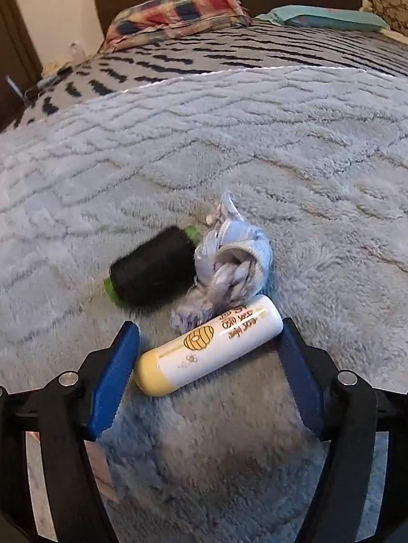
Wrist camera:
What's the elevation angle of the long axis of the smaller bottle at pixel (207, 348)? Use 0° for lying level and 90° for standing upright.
3 deg
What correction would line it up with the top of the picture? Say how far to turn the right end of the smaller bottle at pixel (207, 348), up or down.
Turn it 27 deg down
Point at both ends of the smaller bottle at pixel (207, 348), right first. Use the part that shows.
(277, 310) and (136, 382)
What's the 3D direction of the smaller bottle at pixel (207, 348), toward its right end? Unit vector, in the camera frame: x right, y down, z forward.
x=0.88, y=-0.47, z=0.04
